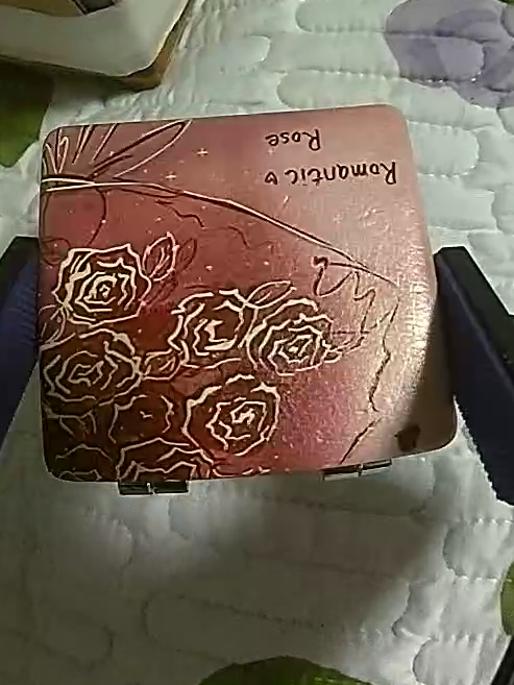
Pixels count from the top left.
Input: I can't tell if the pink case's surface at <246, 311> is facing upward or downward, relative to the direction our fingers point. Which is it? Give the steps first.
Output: Normal (right, down, forward): (0.02, -0.10, -0.99)
Fingers: (-0.02, -0.62, 0.79)
Result: Upward.
